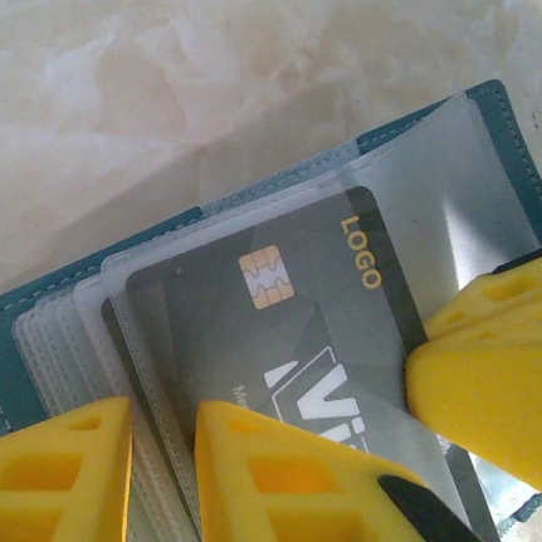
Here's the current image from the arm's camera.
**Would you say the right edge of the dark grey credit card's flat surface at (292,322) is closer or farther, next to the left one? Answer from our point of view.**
Farther.

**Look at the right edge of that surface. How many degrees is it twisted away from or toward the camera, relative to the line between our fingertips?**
9 deg away from the camera.

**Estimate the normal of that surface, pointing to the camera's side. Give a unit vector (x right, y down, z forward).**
(0.35, 0.05, -0.93)

